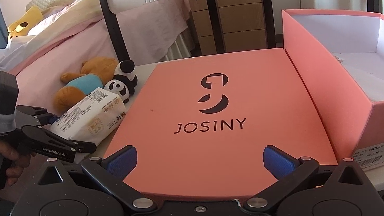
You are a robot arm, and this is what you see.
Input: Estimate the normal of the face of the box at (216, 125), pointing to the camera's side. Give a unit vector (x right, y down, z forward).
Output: (-0.23, -0.76, -0.61)
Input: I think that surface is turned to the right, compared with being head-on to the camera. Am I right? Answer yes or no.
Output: no
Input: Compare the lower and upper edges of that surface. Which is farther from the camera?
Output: upper
